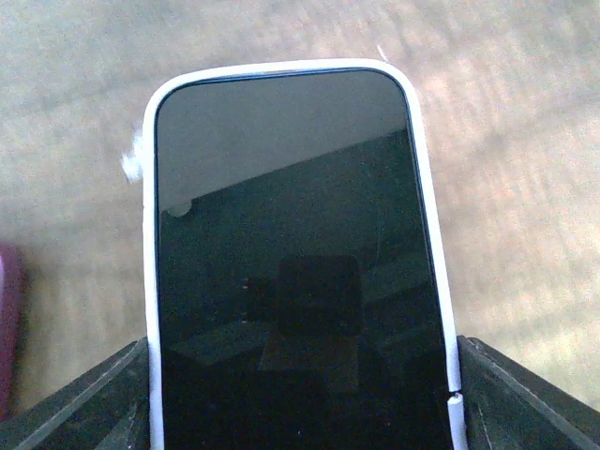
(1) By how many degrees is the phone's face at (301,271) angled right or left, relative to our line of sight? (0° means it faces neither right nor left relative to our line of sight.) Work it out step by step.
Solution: Normal (right, down, forward): [0.00, -0.18, -0.98]
Result: 0 deg.
